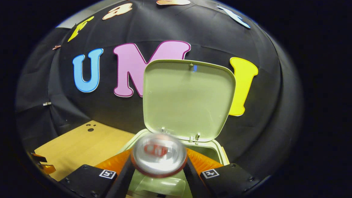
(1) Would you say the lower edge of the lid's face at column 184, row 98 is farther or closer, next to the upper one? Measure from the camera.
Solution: farther
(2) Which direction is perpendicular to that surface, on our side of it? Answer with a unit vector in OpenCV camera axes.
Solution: x=-0.13, y=0.23, z=-0.96
